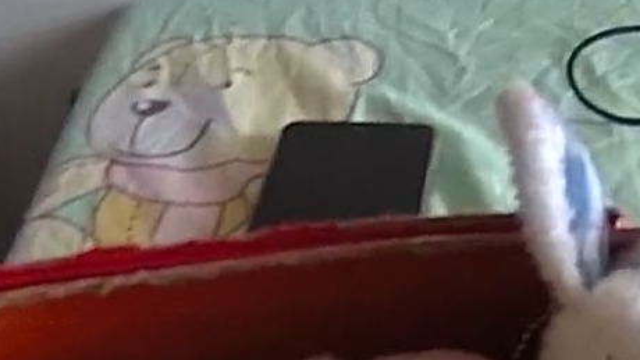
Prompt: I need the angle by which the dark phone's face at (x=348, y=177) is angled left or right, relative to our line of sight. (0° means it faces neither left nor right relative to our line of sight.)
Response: 7 degrees left.

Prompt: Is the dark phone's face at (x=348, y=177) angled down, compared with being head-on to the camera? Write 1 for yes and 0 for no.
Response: 0

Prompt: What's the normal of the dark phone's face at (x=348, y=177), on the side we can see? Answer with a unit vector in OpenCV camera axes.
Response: [-0.09, -0.79, -0.60]

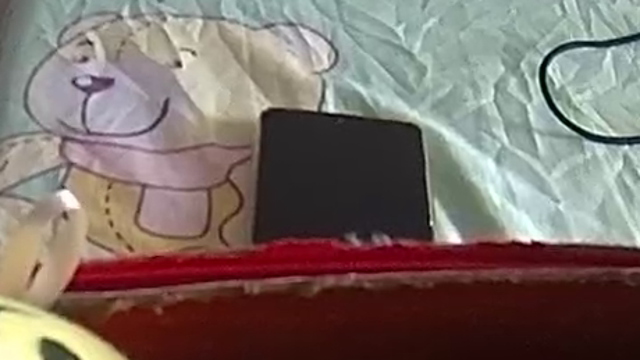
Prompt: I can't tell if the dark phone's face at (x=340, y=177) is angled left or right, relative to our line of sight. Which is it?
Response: Right.

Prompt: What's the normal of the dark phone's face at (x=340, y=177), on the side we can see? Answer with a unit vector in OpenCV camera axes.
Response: [0.10, -0.78, -0.62]

